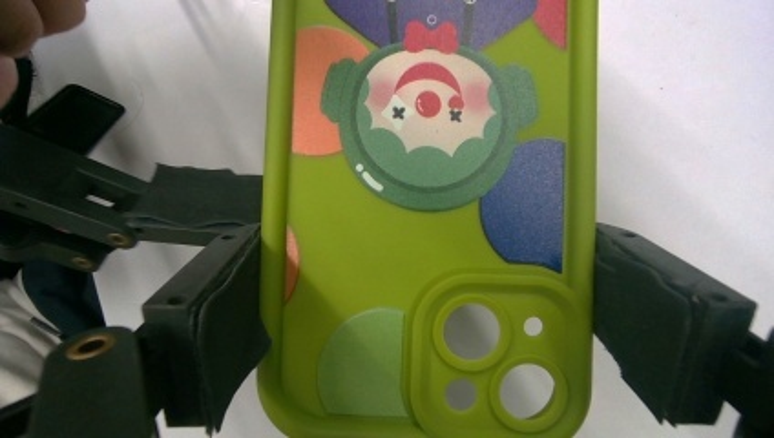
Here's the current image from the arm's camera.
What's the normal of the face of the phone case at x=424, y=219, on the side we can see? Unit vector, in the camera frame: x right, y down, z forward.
x=-0.05, y=0.02, z=-1.00
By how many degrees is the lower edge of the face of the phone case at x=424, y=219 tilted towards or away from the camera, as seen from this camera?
1° away
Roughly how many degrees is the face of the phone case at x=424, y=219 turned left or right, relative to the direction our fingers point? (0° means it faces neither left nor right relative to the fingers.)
3° left
